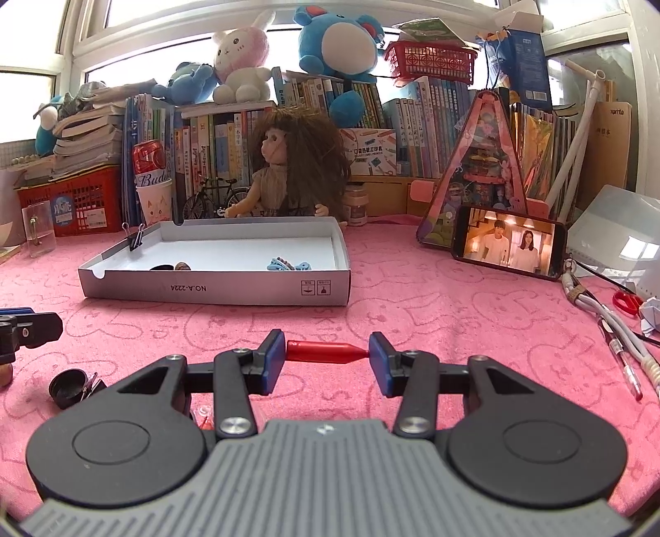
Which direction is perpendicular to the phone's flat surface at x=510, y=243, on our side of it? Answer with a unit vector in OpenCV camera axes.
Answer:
x=-0.50, y=-0.03, z=-0.87
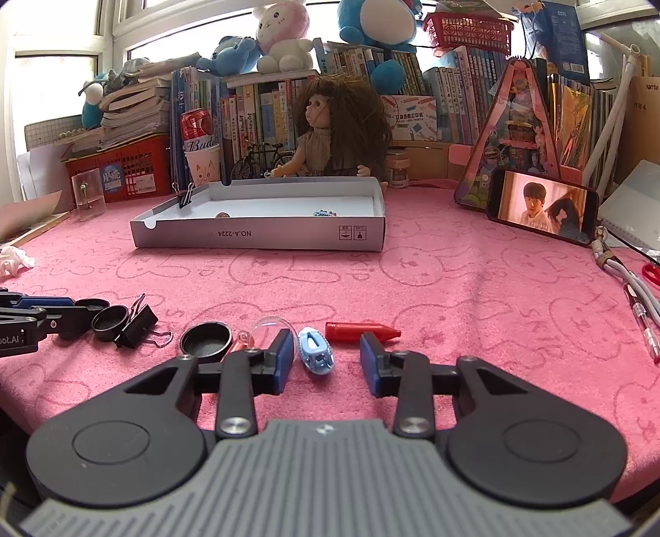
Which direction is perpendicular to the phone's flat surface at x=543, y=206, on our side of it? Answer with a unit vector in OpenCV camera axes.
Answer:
x=-0.63, y=0.02, z=-0.77
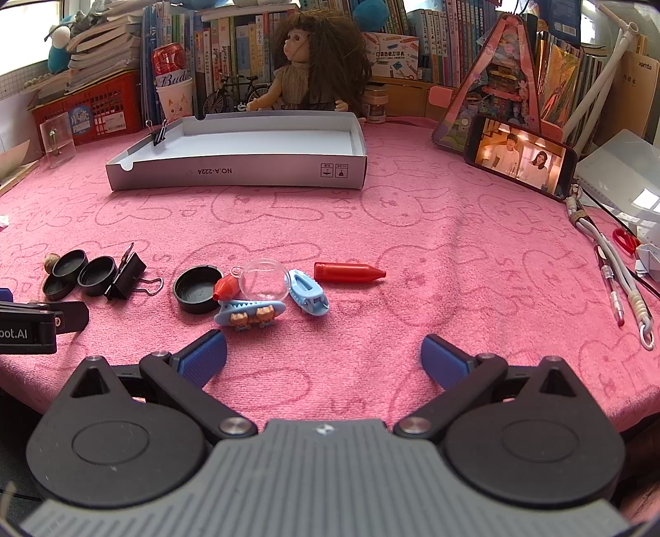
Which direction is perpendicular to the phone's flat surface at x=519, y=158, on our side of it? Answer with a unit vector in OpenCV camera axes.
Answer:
x=-0.54, y=0.21, z=-0.81
